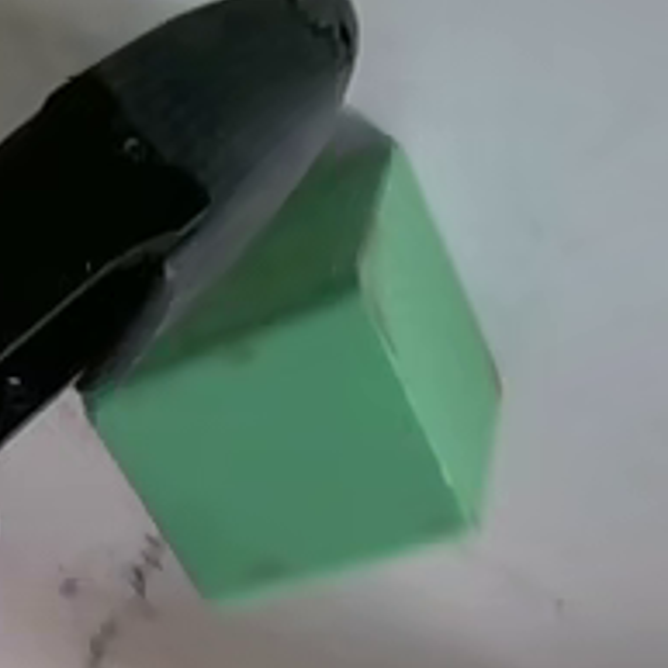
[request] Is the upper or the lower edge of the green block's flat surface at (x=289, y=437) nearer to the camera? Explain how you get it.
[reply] Normal (right, down, forward): [-0.13, 0.47, -0.87]
Result: upper
